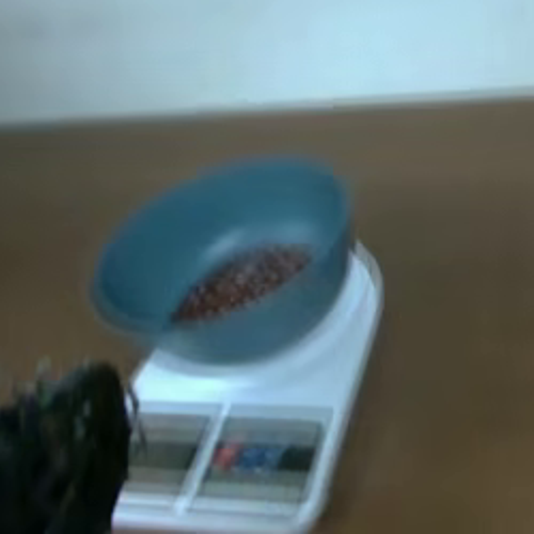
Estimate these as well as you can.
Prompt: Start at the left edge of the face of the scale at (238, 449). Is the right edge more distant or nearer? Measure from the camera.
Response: Nearer

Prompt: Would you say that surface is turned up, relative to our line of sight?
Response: Yes

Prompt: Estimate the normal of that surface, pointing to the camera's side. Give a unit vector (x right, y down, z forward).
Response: (-0.33, -0.66, -0.68)

